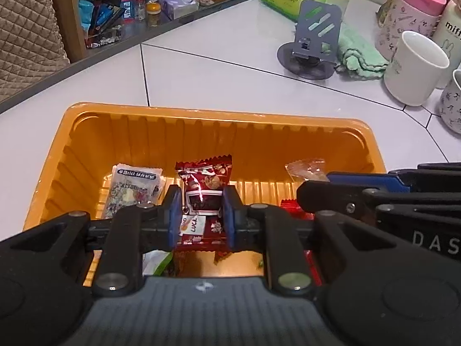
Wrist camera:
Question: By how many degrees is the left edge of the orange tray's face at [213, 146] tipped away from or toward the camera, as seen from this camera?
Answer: 1° toward

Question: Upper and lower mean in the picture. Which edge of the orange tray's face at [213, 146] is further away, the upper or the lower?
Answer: lower

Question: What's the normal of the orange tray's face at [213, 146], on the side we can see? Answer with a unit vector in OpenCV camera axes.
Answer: x=0.05, y=0.69, z=-0.72

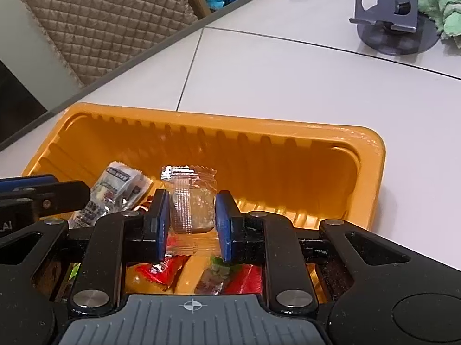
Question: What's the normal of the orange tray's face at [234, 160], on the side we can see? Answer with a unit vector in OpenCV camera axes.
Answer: x=-0.46, y=0.69, z=-0.56

